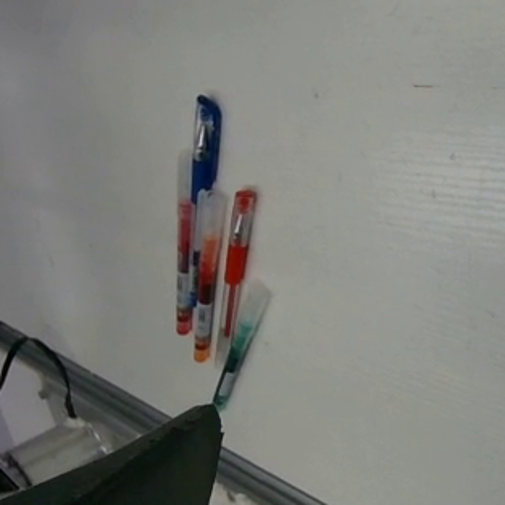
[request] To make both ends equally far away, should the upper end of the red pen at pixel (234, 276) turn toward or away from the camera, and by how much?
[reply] turn it 44 deg away from the camera
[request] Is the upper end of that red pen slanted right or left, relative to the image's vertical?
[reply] right
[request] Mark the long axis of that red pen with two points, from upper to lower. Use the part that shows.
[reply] (247, 187) and (221, 365)
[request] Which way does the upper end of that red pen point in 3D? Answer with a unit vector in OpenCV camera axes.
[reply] (0.13, -0.75, -0.65)
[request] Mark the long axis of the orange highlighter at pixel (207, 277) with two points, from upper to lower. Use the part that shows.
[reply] (213, 191) and (201, 362)
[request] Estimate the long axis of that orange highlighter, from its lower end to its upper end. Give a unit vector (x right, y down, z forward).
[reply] (0.11, -0.80, -0.59)
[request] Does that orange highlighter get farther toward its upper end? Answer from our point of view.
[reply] no
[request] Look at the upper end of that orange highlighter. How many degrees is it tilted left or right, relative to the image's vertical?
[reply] 4 deg right
